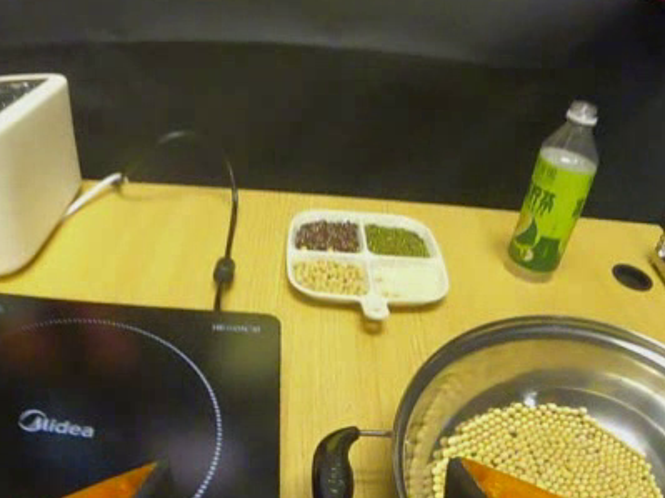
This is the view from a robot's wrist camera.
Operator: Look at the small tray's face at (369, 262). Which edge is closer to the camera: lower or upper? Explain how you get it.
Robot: Normal (right, down, forward): x=0.08, y=-0.81, z=-0.58
Result: lower
